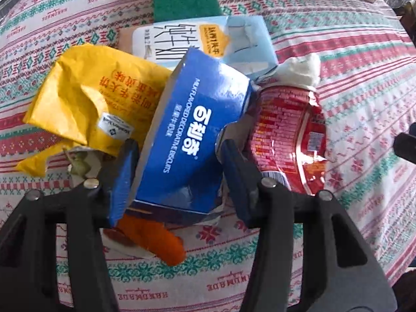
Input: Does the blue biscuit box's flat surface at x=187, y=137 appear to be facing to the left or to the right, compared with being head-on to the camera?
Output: Right
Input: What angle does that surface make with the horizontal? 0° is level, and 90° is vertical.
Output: 26 degrees
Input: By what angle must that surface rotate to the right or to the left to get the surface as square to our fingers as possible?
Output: Turn it left by 20 degrees
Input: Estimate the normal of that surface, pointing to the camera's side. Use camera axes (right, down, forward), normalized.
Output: [0.45, 0.14, -0.88]
